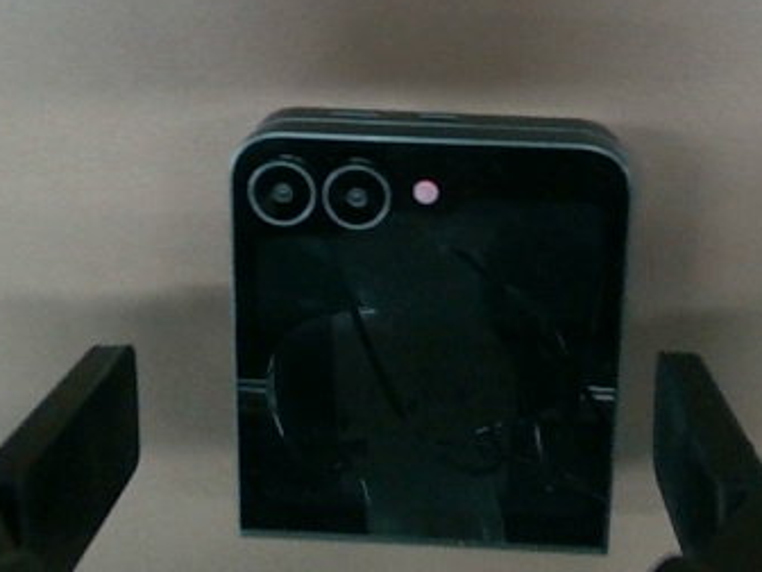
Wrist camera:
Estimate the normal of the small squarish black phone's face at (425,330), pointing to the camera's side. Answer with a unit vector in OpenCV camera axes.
[-0.10, 0.45, -0.89]
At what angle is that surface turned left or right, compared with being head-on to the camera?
4 degrees left
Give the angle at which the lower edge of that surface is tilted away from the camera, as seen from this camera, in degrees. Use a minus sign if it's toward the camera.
29
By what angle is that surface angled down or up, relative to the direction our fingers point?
6 degrees down
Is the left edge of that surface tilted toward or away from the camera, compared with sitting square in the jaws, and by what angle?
2 degrees away
